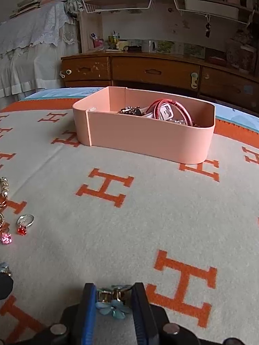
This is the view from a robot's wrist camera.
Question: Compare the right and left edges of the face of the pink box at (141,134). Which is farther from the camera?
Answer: Left.

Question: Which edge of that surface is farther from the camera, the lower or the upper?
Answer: Lower.

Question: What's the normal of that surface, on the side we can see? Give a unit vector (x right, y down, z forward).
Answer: (-0.34, 0.55, -0.76)

